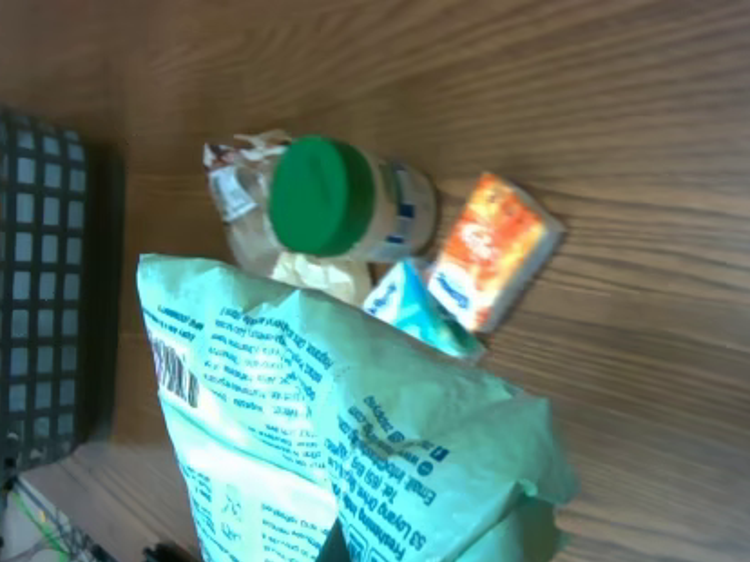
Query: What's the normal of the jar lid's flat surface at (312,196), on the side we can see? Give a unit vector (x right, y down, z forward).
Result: x=-0.67, y=-0.06, z=-0.74
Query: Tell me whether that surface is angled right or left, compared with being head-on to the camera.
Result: left
